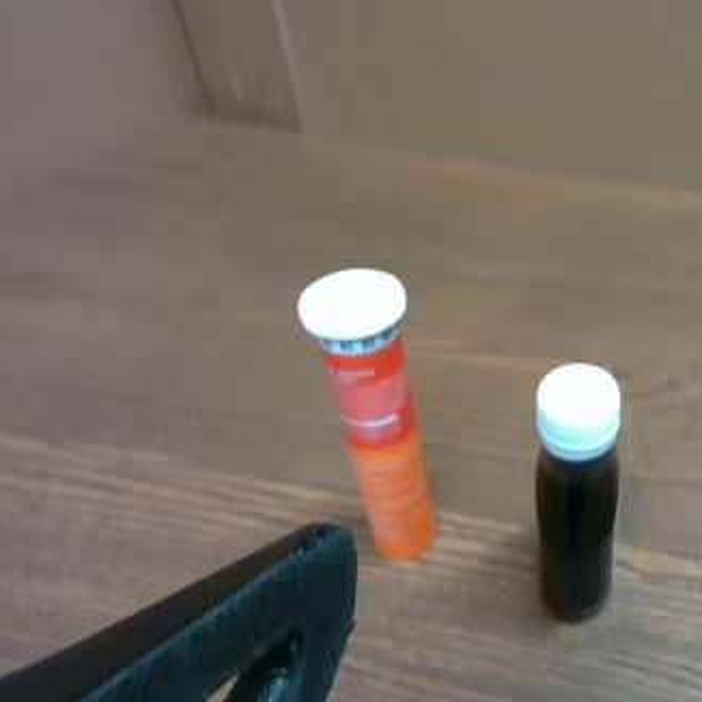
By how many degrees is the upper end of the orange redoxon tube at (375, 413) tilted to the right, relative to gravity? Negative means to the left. 0
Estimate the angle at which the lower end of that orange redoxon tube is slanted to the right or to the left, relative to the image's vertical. 14 deg to the right
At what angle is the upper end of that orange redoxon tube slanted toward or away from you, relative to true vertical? 1 deg toward me
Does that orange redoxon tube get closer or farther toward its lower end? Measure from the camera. farther
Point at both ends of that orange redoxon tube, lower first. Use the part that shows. (410, 558) and (341, 270)
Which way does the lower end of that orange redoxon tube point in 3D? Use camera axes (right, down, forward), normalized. x=0.18, y=0.76, z=0.62
